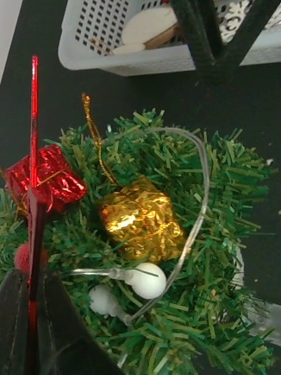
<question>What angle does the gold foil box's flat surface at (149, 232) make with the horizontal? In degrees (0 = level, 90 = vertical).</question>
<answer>44°</answer>
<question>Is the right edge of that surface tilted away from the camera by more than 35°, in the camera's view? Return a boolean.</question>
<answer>false</answer>
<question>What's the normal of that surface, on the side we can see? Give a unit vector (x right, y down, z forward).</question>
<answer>(0.29, 0.04, -0.96)</answer>
